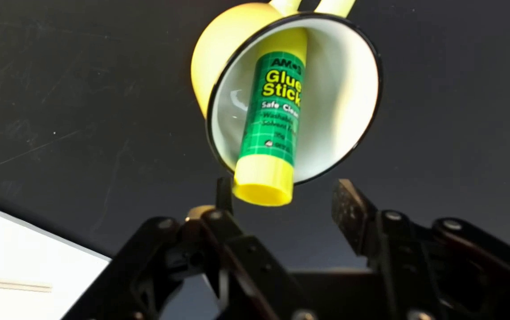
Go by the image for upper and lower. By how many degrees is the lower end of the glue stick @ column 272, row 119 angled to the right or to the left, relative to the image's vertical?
7 degrees left
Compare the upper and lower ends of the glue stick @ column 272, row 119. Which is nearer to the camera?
Lower
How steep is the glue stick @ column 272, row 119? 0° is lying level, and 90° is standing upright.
48 degrees
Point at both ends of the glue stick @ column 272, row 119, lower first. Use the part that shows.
column 261, row 205 and column 285, row 26
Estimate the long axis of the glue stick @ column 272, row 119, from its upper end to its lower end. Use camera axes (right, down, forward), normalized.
(-0.13, 0.91, -0.40)
